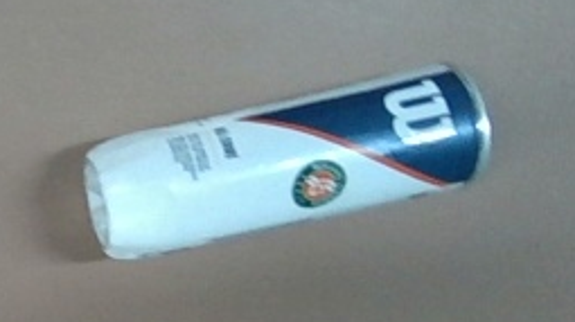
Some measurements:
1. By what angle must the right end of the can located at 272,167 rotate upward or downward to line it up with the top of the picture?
Turn it 12 deg down.
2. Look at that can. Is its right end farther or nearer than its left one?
Farther.
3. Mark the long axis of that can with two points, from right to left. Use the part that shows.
489,122 and 89,205
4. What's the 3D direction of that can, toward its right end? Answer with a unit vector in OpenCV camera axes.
[0.92, -0.17, 0.35]
